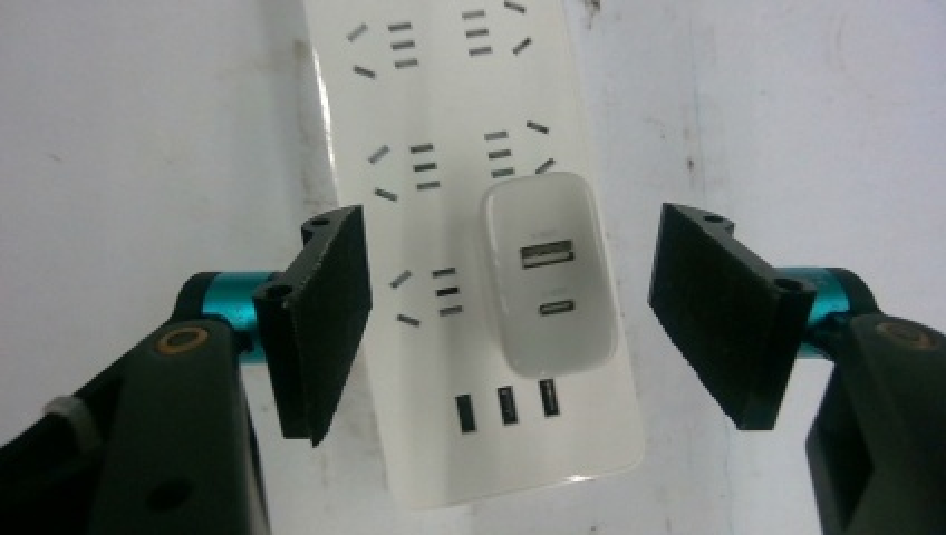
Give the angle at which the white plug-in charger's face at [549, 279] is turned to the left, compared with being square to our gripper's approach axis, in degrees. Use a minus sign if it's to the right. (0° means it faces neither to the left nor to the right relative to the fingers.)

0

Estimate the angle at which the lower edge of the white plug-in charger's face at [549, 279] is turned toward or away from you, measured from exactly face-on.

Toward me by 1°

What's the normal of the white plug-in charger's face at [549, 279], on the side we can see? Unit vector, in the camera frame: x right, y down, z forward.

(0.01, -0.04, -1.00)

